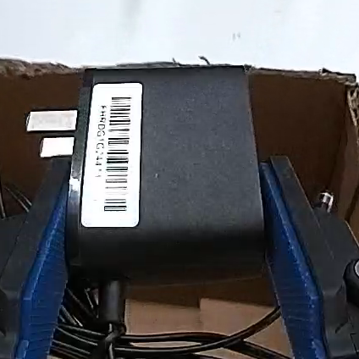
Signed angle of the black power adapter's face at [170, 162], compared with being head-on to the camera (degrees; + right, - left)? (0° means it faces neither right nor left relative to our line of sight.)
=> -2
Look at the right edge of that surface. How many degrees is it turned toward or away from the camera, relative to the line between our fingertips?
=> 3 degrees toward
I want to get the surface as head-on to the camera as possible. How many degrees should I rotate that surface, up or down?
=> Turn it 28 degrees down
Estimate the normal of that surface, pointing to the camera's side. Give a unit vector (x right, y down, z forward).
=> (-0.02, -0.45, -0.89)
